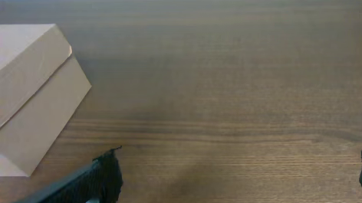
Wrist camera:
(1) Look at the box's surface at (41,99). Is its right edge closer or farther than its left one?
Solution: farther
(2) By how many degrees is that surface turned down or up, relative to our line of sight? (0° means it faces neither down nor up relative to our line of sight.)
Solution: 5° down
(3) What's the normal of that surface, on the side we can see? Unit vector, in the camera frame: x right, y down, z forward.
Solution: [0.97, 0.04, -0.22]
